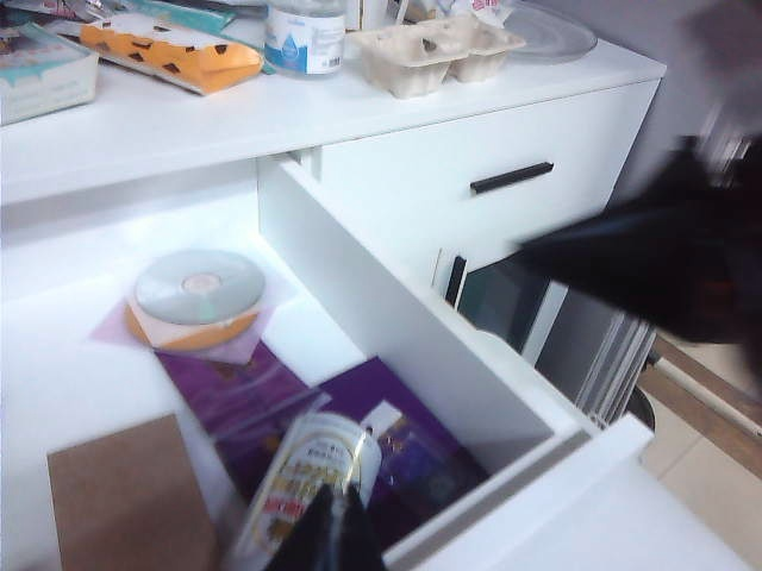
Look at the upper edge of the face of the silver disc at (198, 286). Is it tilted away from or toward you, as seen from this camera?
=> away from me
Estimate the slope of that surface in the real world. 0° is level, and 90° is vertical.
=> 5°
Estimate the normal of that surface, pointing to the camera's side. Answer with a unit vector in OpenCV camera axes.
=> (0.12, -0.76, -0.64)
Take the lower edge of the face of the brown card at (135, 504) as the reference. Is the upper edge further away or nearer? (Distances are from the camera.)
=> further away
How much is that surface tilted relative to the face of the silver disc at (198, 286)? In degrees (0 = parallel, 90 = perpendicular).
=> 0°
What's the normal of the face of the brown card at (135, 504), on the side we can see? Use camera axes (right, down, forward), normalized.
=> (0.12, -0.76, -0.64)
